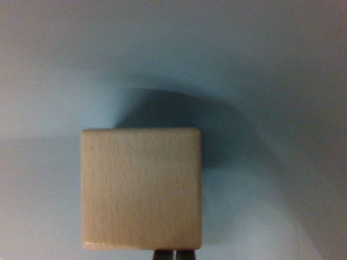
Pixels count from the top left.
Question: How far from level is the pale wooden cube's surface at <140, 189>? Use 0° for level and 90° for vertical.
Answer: 5 degrees.

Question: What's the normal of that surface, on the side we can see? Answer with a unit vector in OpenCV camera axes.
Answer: x=-0.06, y=-0.01, z=-1.00

